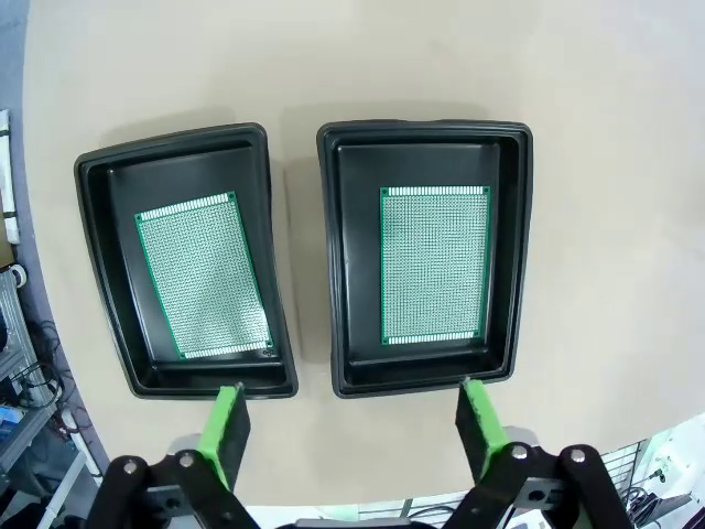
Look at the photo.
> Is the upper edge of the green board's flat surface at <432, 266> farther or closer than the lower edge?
closer
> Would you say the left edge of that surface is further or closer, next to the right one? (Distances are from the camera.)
closer
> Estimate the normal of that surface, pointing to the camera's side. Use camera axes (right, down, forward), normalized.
(0.08, 0.31, -0.95)
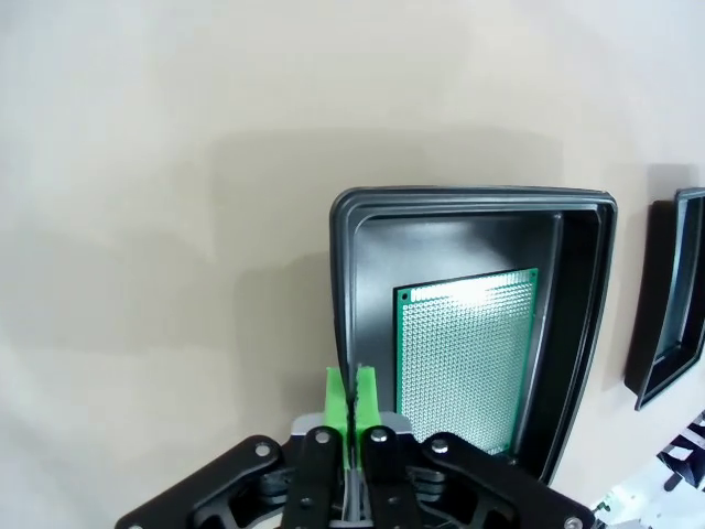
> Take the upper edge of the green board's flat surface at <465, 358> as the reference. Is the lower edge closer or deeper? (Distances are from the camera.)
deeper
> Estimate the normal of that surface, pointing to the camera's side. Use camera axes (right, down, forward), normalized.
(0.28, 0.25, -0.93)
